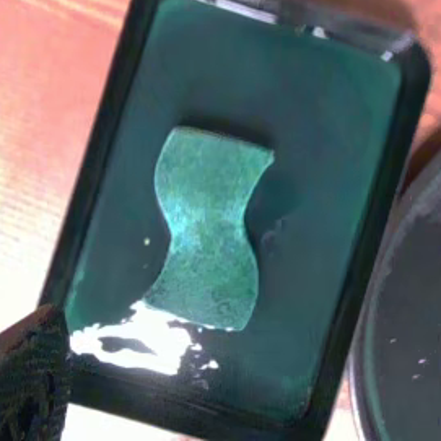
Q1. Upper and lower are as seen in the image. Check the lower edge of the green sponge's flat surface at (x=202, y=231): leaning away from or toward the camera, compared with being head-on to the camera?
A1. away

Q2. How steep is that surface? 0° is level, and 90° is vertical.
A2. 7°

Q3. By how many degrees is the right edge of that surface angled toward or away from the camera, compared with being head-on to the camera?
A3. toward by 7°

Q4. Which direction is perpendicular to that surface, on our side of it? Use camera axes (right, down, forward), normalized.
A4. (-0.08, 0.21, -0.97)

